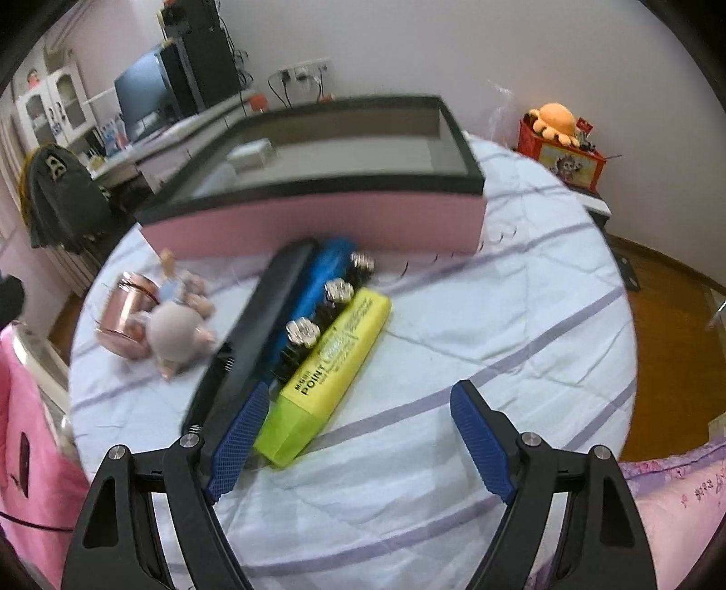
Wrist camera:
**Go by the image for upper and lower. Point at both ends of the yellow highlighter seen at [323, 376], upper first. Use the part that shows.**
[378, 291] and [268, 460]

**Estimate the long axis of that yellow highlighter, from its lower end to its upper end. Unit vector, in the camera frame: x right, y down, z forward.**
[0.48, -0.72, 0.51]

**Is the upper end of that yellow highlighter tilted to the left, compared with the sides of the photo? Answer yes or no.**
no

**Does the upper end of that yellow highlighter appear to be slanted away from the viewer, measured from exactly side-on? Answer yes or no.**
yes

